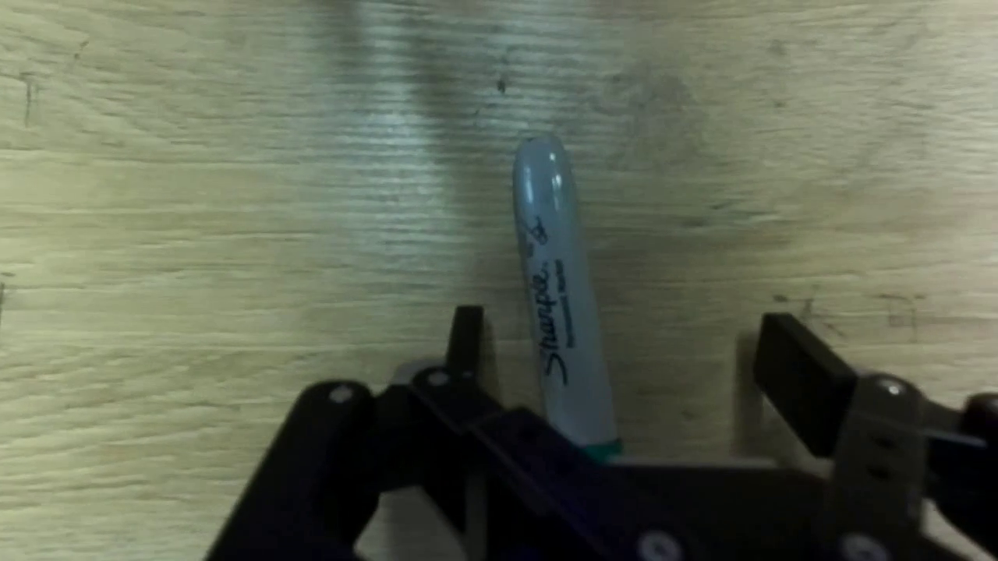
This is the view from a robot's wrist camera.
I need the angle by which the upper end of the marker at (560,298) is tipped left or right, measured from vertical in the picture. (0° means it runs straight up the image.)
10 degrees left
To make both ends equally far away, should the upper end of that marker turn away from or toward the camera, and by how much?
Turn it 6 degrees toward the camera
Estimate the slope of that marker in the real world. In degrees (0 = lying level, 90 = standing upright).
6 degrees
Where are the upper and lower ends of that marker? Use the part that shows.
(533,138) and (587,462)
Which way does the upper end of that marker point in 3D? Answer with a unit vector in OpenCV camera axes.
x=-0.15, y=-0.98, z=0.14
